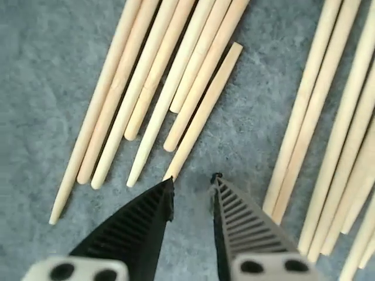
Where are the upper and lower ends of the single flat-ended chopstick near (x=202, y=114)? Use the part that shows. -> (x=238, y=43) and (x=168, y=180)
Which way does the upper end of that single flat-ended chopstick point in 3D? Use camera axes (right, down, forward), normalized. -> x=0.42, y=-0.84, z=-0.34
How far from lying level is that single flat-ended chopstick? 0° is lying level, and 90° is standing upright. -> 2 degrees
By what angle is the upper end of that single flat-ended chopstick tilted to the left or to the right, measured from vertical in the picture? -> to the right by 27 degrees
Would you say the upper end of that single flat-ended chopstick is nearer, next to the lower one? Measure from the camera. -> yes
